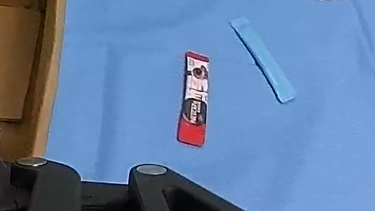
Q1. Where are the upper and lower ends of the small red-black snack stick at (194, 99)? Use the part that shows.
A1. (198, 52) and (189, 146)

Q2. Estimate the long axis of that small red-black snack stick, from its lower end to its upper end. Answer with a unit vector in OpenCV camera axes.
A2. (0.07, -0.77, 0.63)

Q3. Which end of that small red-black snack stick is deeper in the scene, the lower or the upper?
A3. The upper end

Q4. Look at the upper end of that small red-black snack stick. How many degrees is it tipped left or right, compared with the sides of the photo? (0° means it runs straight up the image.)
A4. Right by 6 degrees

